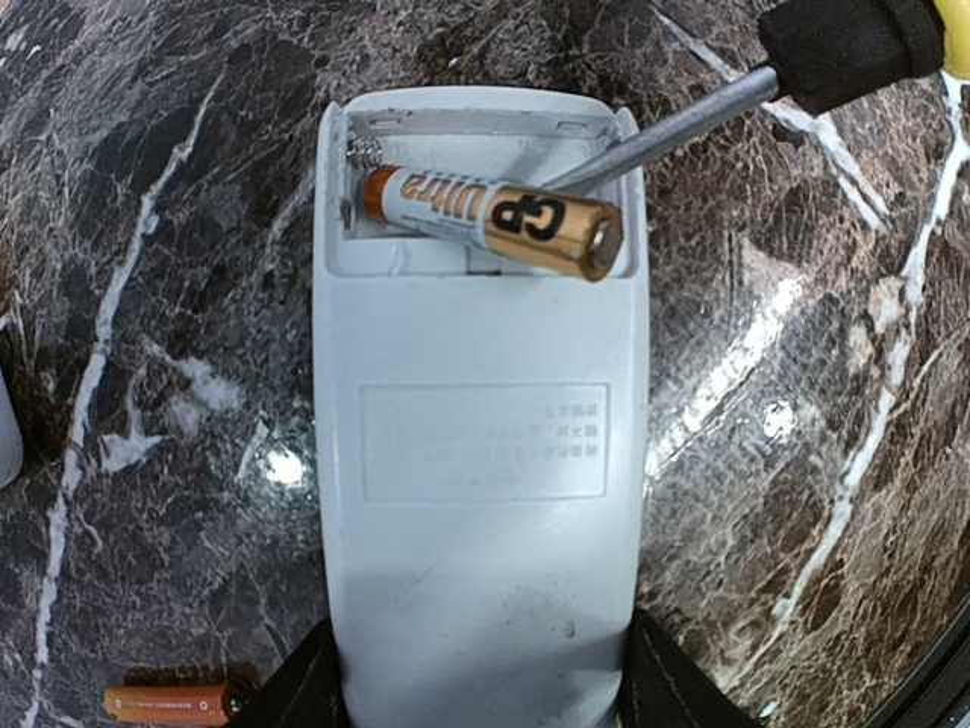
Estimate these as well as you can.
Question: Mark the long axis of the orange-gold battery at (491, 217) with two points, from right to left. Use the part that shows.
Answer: (619, 252) and (362, 189)

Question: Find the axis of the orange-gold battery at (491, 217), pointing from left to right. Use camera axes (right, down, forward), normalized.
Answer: x=0.81, y=0.35, z=-0.47

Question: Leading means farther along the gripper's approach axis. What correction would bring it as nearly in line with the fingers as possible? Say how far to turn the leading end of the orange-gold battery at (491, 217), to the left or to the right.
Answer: Turn it 54 degrees right.

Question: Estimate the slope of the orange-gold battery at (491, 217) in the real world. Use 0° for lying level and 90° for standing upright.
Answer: 29 degrees.

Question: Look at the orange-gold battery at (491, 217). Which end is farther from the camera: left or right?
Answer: Left.

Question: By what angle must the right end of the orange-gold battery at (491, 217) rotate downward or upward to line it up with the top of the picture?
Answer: Turn it 14 degrees up.

